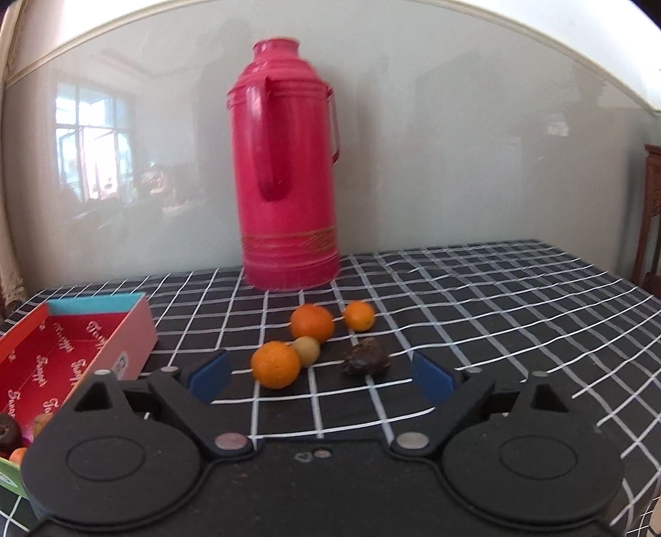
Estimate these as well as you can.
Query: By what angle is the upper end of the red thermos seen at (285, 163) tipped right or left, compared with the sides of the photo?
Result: left by 5°
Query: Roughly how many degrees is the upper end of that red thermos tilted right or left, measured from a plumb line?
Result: left by 1°
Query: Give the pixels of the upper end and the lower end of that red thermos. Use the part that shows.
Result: (276, 37) and (297, 290)
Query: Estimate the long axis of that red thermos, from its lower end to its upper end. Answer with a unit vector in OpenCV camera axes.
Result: x=-0.05, y=-0.92, z=-0.39
